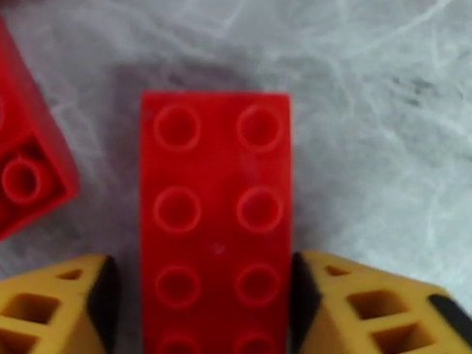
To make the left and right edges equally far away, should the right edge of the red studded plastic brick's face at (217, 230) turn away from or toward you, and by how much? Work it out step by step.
Normal (right, down, forward): [0.07, 0.08, -0.99]
Result: Turn it toward me by 2°.
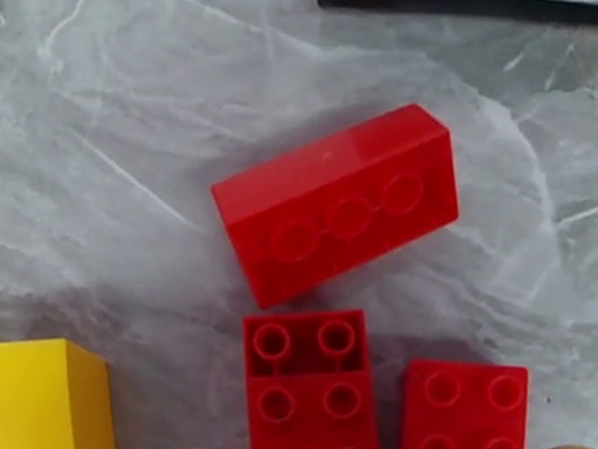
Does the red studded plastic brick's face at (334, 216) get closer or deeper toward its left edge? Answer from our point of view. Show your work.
Normal (right, down, forward): [0.34, 0.52, -0.78]
Result: Closer.
